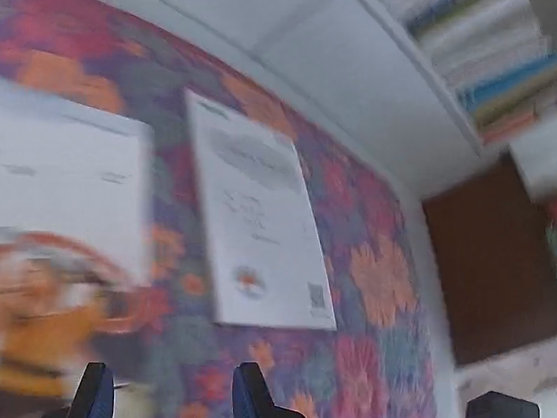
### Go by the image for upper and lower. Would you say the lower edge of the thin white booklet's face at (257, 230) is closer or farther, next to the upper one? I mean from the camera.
closer

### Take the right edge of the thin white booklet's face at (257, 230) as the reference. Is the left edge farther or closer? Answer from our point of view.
closer

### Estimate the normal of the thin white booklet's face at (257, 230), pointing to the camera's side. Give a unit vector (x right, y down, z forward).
x=0.74, y=-0.41, z=-0.52

